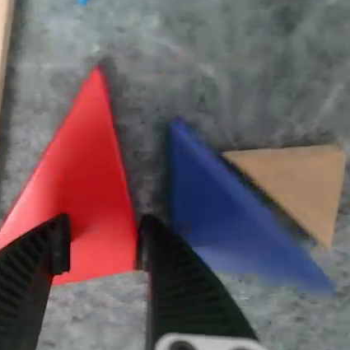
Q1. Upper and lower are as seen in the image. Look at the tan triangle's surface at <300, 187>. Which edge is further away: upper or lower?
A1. Lower

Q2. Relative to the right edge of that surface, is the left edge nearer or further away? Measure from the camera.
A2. Nearer

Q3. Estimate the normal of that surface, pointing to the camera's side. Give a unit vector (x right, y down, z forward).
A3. (0.13, 0.34, -0.93)

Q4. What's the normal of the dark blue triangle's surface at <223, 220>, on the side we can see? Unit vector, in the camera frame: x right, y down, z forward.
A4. (-0.59, 0.35, -0.73)

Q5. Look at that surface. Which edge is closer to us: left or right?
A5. Right

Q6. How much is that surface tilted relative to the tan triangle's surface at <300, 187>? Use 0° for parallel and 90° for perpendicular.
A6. 44°

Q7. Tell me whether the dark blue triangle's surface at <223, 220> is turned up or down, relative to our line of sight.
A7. Down

